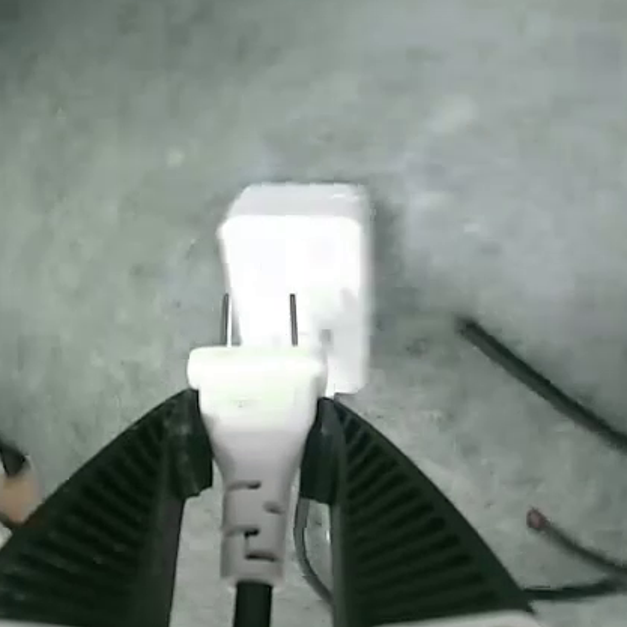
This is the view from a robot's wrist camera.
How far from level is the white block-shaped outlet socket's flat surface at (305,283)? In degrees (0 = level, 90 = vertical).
6 deg
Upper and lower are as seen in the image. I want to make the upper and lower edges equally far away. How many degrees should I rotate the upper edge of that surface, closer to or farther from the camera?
Turn it 29 deg farther from the camera
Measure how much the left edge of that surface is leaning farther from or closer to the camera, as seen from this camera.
5 deg farther from the camera
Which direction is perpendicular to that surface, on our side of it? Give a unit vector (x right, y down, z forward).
[-0.07, 0.52, -0.85]
